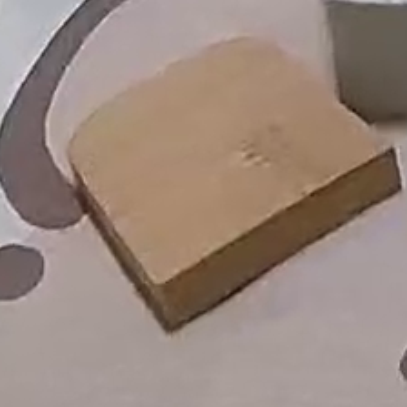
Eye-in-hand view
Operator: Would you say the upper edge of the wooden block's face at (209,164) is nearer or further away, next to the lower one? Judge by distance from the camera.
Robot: further away
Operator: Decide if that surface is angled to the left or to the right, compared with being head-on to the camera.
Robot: left
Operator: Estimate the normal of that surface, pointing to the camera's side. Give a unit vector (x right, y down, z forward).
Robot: x=-0.33, y=-0.73, z=-0.60
